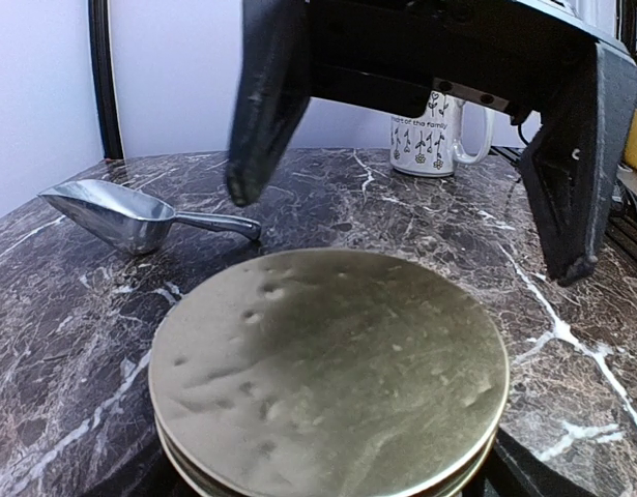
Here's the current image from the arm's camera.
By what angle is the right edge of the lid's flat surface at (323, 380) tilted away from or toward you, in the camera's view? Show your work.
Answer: Normal (right, down, forward): [-0.01, -0.85, -0.52]
Result: 0 degrees.
